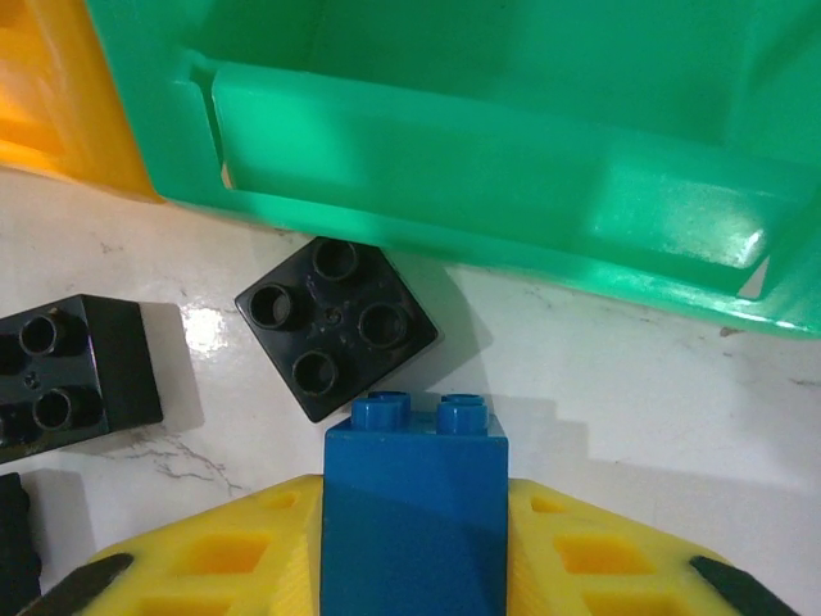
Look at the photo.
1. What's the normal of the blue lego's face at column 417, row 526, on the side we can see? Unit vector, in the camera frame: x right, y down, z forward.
x=-0.09, y=-0.08, z=-0.99
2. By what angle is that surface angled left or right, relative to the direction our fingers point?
left by 5°
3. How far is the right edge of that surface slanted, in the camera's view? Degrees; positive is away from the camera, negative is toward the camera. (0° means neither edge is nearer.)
-5
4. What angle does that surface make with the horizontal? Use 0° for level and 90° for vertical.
3°
